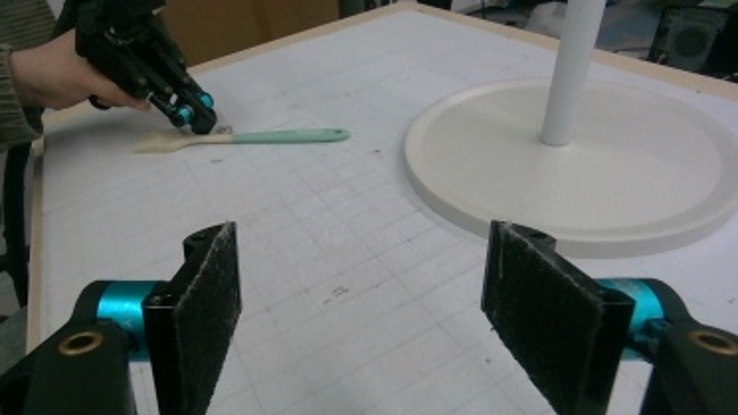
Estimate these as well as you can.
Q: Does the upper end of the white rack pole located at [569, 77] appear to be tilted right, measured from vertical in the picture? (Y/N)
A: Y
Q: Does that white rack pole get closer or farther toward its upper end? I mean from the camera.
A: closer
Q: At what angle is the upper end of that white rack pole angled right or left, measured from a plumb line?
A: 0°
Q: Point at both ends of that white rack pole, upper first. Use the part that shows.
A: [588, 0] and [553, 145]
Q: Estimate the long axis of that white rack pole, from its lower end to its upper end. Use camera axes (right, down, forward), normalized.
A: x=-0.07, y=-0.79, z=-0.60
